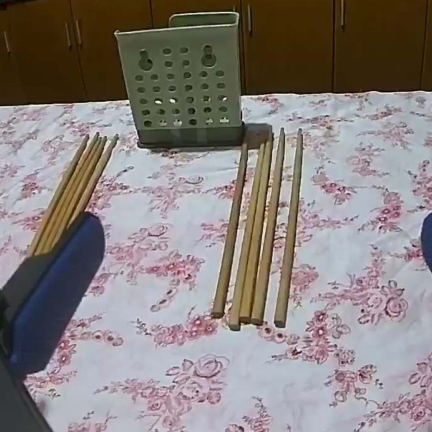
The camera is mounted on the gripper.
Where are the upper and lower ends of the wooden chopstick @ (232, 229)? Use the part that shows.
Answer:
(246, 140) and (217, 318)
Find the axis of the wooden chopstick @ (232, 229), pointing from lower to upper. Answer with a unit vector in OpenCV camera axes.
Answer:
x=0.15, y=-0.67, z=0.73
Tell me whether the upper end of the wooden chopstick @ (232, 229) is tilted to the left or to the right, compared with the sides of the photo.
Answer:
Right
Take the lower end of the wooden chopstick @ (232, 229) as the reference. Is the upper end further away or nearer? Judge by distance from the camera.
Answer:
Further away
